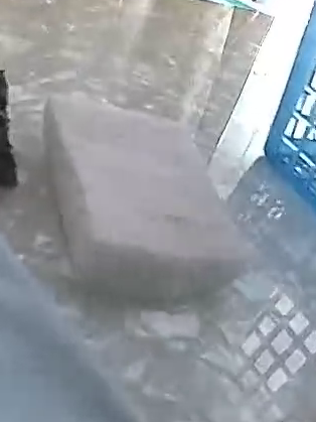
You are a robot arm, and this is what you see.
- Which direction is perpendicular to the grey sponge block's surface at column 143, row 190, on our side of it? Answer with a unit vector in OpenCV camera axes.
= x=0.34, y=-0.78, z=-0.53
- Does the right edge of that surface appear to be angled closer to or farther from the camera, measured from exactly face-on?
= farther
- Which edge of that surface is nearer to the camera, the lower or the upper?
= lower
